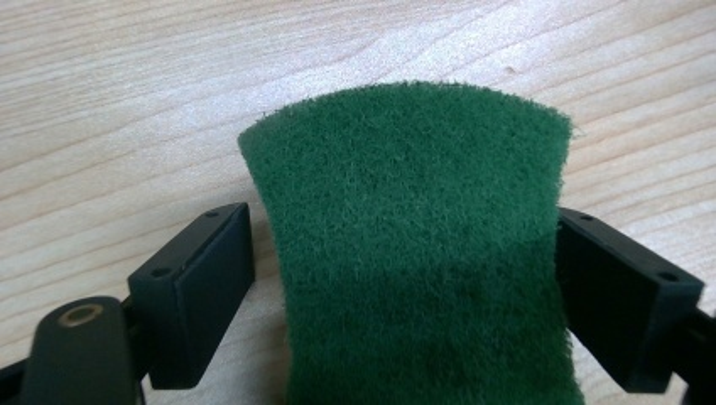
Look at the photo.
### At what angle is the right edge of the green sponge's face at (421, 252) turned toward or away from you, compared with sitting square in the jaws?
away from me by 1°

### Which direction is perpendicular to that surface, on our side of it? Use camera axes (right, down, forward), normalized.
[0.02, -0.10, -0.99]

